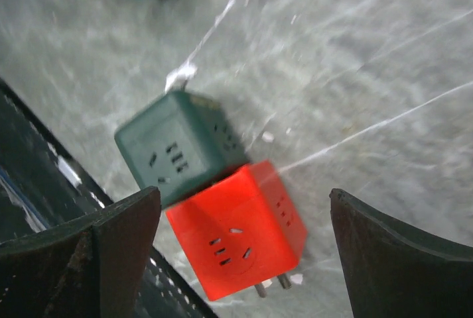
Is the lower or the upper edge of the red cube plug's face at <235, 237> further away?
lower
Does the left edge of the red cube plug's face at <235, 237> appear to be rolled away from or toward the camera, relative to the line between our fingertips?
away
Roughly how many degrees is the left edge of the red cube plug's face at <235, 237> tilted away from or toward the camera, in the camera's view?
away by 19°
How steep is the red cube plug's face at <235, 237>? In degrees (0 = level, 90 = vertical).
1°
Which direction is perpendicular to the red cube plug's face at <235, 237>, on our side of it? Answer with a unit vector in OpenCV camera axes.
[-0.30, 0.10, -0.95]
